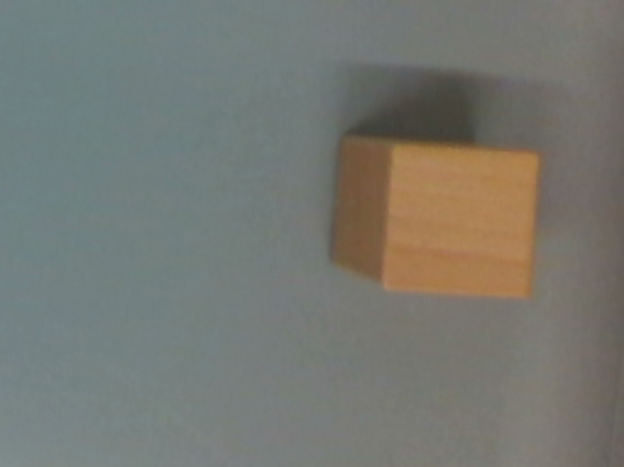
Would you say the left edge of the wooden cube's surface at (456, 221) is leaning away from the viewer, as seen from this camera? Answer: Nope
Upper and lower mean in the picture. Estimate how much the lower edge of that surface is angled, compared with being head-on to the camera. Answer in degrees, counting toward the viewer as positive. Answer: -8
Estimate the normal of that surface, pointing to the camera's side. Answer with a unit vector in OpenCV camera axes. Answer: [0.30, 0.14, -0.94]
